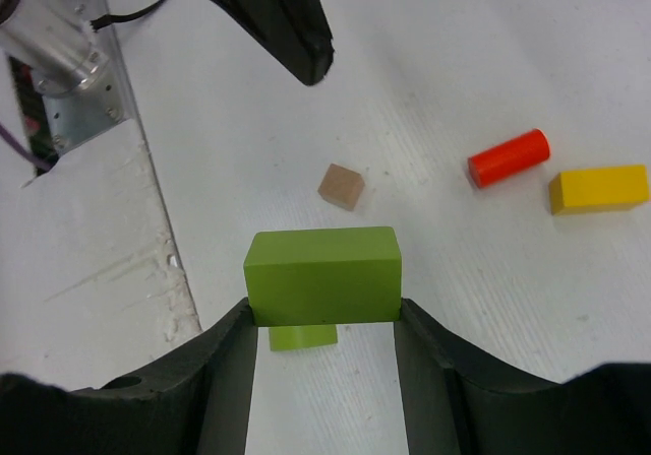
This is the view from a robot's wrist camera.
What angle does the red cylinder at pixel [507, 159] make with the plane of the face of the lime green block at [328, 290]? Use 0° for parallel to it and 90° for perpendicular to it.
0°
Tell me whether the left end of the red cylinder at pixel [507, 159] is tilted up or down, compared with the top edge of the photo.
Down
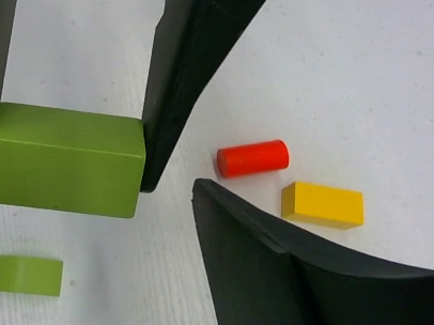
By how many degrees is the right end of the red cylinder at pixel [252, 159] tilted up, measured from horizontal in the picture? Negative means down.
12
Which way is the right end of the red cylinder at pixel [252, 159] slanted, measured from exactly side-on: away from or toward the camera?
Away
